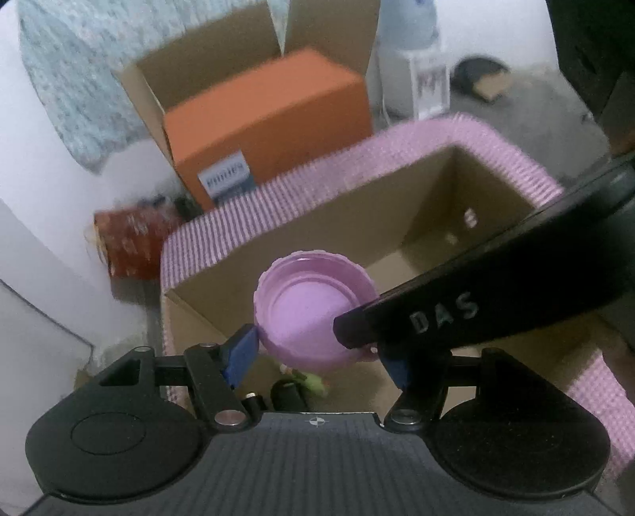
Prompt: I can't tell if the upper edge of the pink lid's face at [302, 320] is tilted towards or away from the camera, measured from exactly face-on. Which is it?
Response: Away.

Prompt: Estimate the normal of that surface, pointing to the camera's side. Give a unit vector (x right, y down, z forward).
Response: [0.01, -0.61, -0.80]

